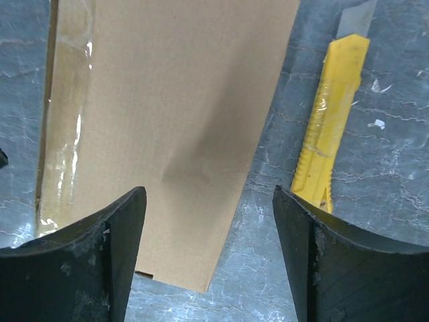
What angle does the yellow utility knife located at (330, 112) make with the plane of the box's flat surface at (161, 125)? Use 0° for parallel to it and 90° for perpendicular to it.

1 degree

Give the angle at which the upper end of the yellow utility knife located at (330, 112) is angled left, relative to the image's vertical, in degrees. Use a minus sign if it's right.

-16

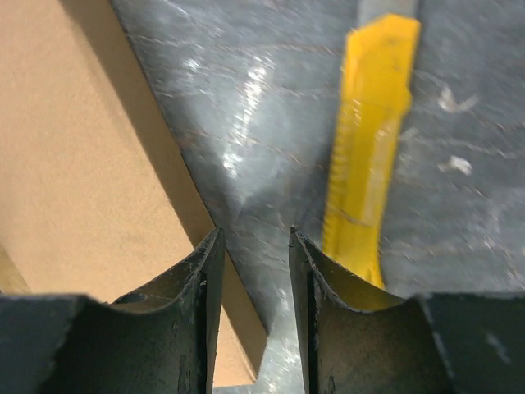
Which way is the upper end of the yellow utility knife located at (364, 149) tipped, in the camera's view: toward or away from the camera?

Toward

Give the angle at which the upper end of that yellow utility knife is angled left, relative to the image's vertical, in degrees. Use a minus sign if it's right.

-10

